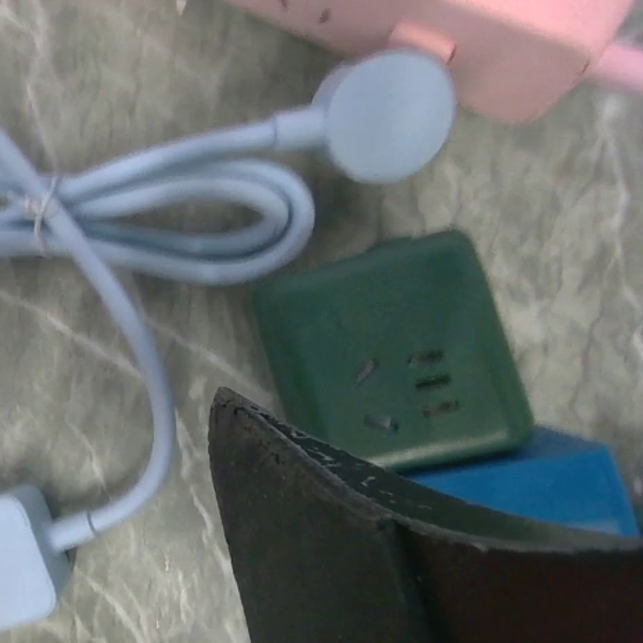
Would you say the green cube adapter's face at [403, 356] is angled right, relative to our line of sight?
Yes.
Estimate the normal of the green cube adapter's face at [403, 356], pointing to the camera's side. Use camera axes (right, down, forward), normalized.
[0.18, -0.07, -0.98]
